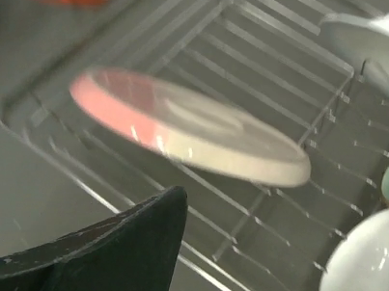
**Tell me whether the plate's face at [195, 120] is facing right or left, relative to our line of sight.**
Right.

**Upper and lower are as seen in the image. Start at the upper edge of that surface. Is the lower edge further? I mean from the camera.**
No.

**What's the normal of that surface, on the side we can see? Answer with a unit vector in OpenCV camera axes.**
[0.34, -0.90, -0.26]

